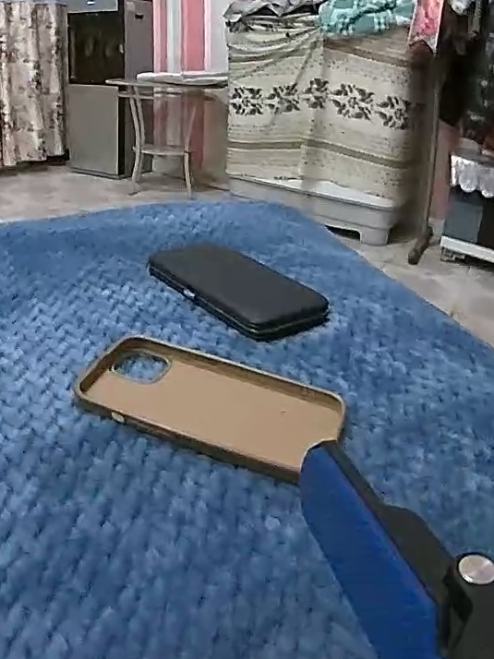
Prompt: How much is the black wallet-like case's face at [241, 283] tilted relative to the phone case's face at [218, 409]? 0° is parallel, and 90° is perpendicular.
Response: 2°

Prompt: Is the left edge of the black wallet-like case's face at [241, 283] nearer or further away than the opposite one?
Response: Nearer

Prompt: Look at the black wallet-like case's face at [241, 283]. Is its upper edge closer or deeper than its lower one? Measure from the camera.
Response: Deeper

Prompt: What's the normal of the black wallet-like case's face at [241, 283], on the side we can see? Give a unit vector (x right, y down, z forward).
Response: [0.10, -0.87, -0.49]

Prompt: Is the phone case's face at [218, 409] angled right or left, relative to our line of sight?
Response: Right

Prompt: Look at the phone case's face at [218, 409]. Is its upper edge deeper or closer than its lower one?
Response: Deeper

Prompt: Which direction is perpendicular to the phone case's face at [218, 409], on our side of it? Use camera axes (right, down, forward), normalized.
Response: [0.12, -0.87, -0.48]

